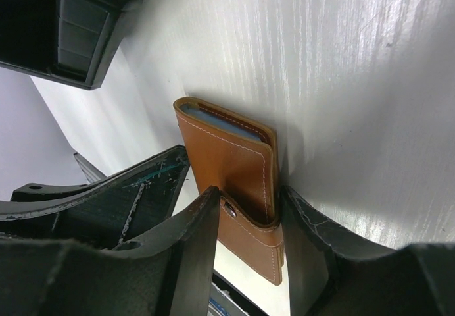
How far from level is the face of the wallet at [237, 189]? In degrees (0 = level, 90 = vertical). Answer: 3°.
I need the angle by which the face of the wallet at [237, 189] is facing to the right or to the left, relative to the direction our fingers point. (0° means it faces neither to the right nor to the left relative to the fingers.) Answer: Left by 41°.
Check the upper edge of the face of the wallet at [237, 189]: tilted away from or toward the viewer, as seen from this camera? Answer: Toward.
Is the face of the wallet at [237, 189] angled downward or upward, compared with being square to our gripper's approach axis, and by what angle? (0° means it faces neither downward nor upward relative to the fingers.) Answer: Up by 12°.
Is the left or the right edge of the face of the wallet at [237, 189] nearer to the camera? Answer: Right.
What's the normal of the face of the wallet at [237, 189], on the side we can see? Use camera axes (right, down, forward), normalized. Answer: x=-0.69, y=0.48, z=-0.54
